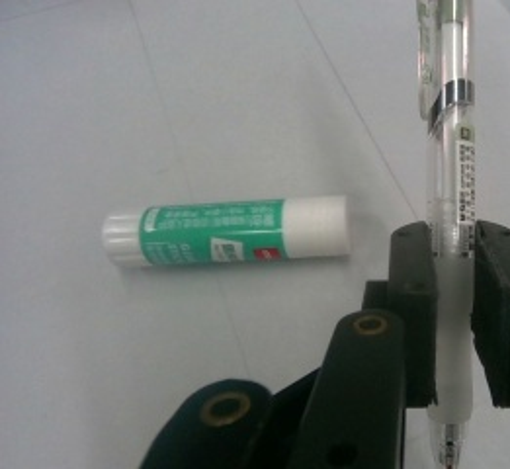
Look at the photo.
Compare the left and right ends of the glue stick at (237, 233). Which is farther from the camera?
left

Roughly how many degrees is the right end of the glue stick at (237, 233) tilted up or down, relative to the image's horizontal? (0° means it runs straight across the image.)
up by 3°

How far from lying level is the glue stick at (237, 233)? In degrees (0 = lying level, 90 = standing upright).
1°

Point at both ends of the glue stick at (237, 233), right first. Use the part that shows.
(347, 227) and (102, 240)

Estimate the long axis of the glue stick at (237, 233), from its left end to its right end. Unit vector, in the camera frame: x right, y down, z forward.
[0.96, -0.05, -0.29]

